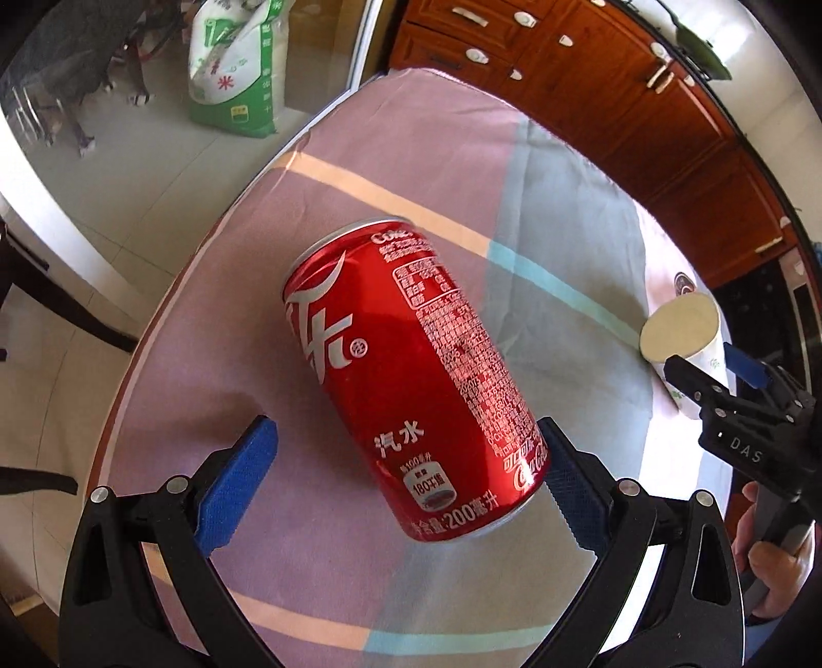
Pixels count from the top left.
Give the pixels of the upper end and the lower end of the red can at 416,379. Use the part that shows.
337,231 and 495,525
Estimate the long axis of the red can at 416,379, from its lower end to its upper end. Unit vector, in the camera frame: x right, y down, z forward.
(-0.47, -0.86, 0.18)
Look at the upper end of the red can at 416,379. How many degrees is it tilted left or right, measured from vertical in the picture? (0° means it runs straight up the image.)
left by 28 degrees
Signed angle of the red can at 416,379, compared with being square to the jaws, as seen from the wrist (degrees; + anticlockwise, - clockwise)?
31
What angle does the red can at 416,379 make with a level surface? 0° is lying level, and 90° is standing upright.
4 degrees
